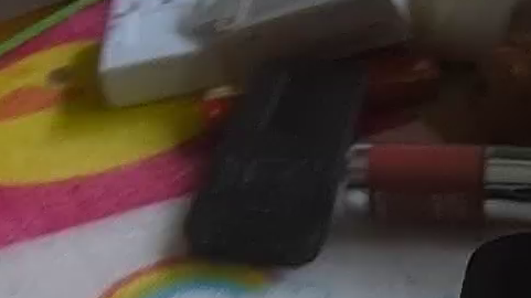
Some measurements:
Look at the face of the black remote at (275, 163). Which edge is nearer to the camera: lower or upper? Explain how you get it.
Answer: Normal (right, down, forward): (-0.23, -0.76, -0.60)
Result: Lower
